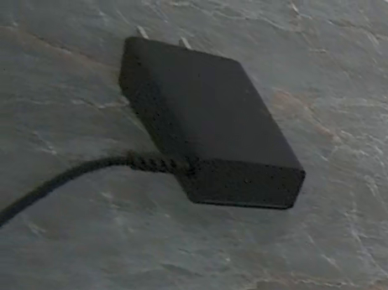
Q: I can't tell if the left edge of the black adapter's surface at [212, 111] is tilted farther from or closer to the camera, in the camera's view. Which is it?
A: closer
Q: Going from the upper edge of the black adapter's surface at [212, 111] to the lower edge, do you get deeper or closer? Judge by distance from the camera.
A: closer
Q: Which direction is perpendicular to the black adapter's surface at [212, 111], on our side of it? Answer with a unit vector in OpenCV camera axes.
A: x=0.22, y=-0.66, z=-0.71
